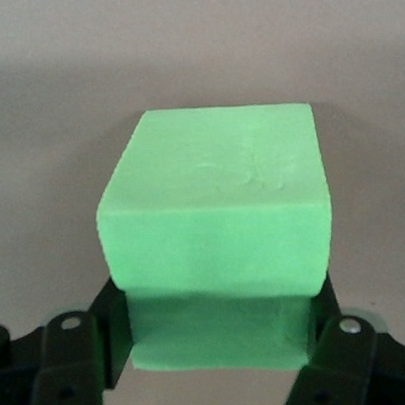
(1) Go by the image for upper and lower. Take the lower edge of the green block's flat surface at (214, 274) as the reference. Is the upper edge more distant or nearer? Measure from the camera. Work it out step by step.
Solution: Normal (right, down, forward): [-0.08, 0.59, -0.81]
Result: nearer
